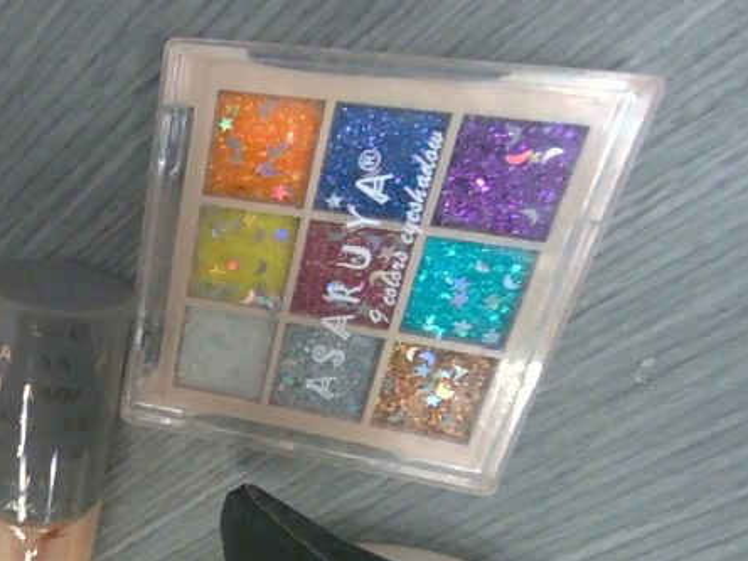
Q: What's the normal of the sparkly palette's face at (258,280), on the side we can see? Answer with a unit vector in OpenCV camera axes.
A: (0.02, 0.29, -0.96)
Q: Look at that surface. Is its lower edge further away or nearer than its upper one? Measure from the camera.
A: further away
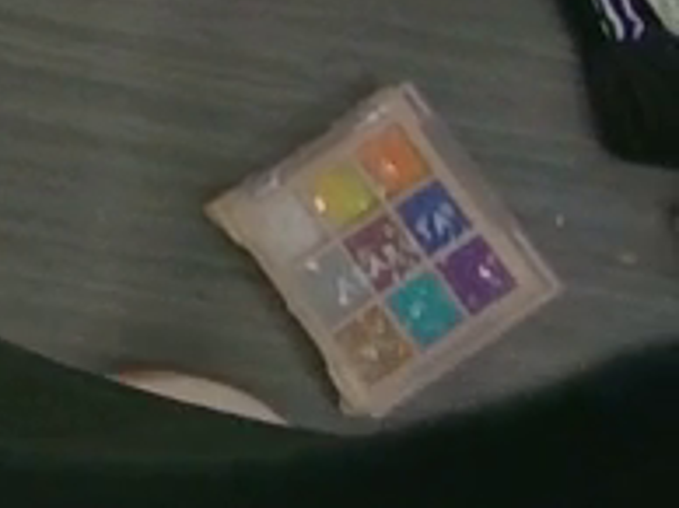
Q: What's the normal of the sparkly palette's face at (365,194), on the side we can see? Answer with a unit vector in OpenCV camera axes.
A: (0.61, -0.01, -0.79)
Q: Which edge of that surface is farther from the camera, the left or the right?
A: the right edge
